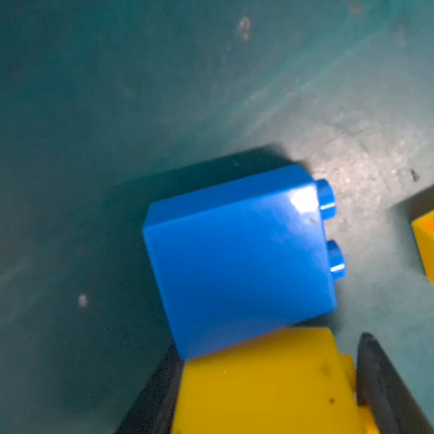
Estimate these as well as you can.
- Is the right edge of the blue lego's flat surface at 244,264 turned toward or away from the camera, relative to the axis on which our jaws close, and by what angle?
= Away from the camera by 8 degrees
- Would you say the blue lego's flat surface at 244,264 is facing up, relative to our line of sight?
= No
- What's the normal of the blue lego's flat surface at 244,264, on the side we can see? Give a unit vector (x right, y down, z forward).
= x=0.01, y=0.40, z=-0.92
